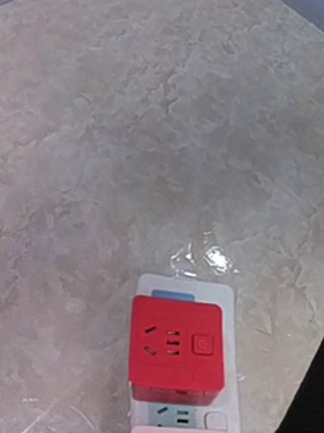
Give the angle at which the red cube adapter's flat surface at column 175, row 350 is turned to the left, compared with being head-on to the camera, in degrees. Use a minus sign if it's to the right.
-4
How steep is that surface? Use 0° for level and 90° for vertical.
3 degrees.
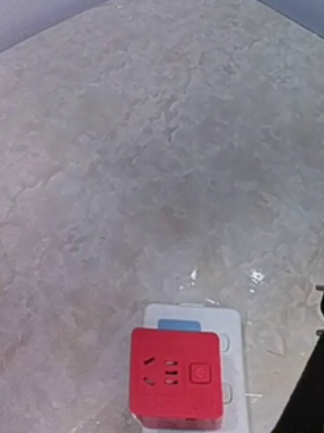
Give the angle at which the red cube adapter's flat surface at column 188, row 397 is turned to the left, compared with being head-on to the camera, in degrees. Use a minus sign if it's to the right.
3
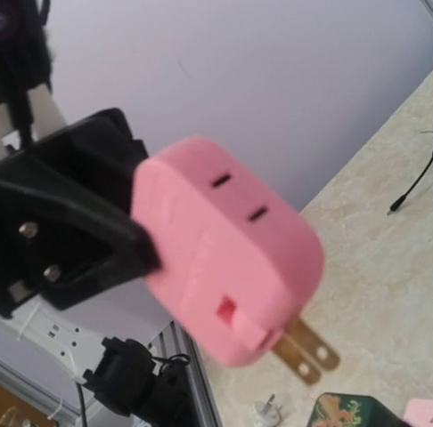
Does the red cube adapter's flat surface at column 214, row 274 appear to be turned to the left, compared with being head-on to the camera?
Yes.
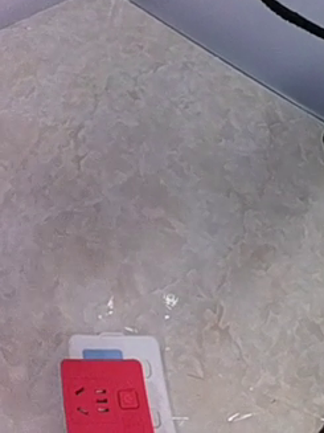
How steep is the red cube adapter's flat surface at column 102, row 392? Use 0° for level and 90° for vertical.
2 degrees.
